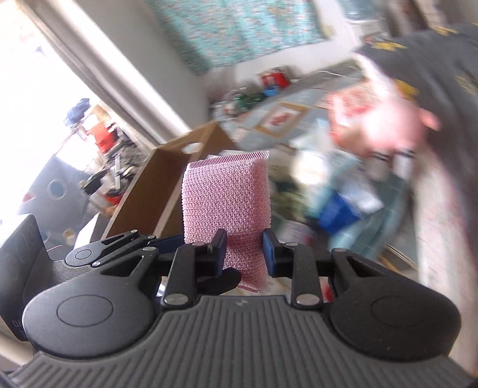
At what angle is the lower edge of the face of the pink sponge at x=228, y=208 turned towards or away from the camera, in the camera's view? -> Away by 4 degrees.
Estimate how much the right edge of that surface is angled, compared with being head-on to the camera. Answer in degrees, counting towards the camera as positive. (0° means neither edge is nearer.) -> 16
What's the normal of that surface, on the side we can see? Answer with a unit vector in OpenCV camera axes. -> [-0.23, 0.00, -0.97]
